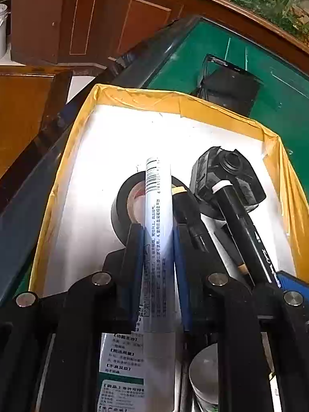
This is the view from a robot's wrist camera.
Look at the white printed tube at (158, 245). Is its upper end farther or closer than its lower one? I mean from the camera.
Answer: farther
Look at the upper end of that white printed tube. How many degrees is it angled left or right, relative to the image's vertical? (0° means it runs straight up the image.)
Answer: 0 degrees
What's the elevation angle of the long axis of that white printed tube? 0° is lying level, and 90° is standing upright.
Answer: 7 degrees
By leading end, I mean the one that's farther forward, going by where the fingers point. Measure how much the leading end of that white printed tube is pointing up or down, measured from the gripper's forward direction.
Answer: 44 degrees up
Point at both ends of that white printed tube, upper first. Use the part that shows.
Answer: (157, 157) and (158, 331)
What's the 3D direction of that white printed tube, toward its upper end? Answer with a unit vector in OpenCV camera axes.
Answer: (0.00, -0.93, 0.37)
